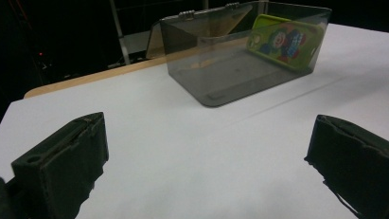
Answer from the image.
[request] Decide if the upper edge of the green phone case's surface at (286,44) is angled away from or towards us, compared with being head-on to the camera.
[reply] Towards.
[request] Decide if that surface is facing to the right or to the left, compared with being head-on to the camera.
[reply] Right.
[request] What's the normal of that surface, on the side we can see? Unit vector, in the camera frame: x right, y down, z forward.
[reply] (0.47, 0.46, -0.75)
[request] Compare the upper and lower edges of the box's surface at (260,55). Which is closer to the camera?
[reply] Upper.
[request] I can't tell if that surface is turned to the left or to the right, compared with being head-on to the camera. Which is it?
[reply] Right.
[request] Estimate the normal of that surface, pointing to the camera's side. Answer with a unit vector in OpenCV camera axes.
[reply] (0.46, 0.47, -0.75)
